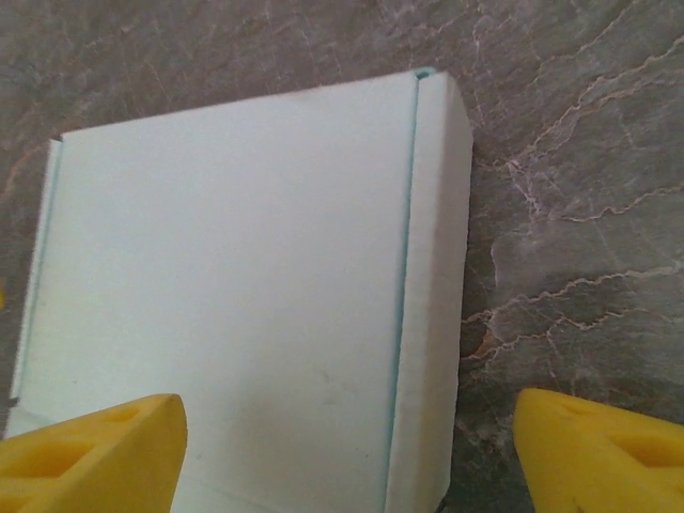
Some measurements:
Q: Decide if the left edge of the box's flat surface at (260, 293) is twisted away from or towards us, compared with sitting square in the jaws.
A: away
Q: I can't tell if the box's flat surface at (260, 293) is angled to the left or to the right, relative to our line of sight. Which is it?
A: left
